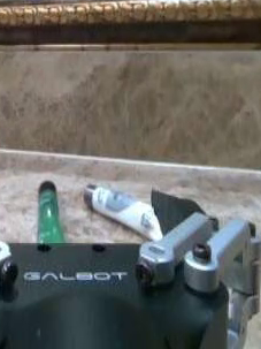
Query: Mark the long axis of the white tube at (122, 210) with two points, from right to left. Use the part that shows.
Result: (163, 230) and (84, 191)
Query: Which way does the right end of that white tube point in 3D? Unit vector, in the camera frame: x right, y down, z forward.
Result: [0.84, 0.25, -0.49]
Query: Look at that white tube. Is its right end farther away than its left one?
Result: no
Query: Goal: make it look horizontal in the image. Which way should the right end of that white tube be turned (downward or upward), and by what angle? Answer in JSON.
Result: {"turn": "up", "degrees": 27}
